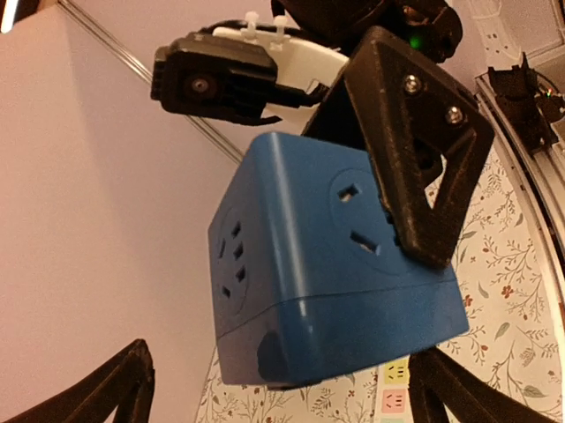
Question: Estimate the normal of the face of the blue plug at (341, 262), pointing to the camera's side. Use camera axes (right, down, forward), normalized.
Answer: x=0.36, y=-0.43, z=-0.83

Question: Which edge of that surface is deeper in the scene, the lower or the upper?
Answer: upper

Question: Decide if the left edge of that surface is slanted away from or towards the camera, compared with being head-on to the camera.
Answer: towards

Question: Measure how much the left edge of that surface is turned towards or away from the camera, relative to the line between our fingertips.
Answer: towards by 21 degrees

